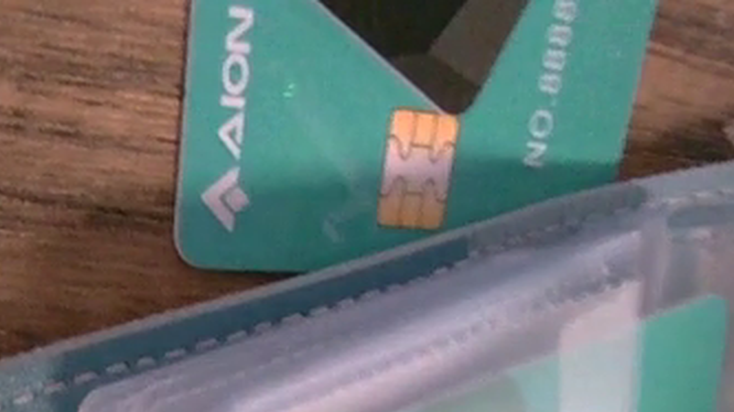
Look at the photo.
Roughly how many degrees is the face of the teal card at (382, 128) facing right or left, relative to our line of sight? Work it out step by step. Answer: Normal (right, down, forward): (0.58, 0.05, -0.81)
Result: 36° right.
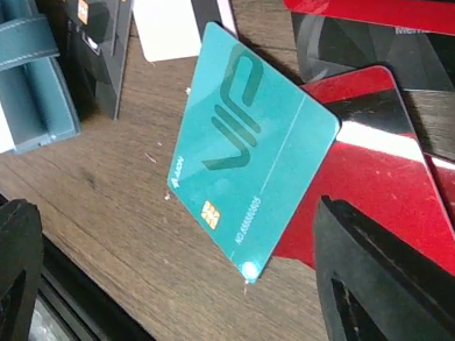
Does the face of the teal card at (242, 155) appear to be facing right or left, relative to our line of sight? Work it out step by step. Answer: Normal (right, down, forward): (-0.70, 0.39, -0.59)
Result: Left.
